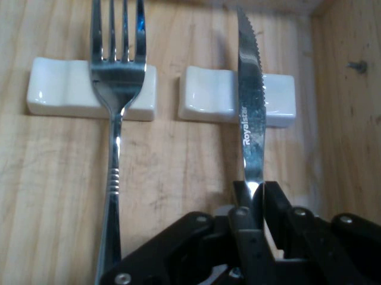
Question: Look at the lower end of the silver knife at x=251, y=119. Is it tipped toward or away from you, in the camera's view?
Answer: toward

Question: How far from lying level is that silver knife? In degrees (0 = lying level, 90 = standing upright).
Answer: 4 deg

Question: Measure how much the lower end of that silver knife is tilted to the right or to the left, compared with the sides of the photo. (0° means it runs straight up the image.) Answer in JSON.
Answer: {"direction": "right", "degrees": 2}

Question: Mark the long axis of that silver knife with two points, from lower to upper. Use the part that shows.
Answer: x=255, y=227 and x=247, y=6

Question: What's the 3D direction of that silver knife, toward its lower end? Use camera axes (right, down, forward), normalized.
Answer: (-0.04, 0.92, -0.39)

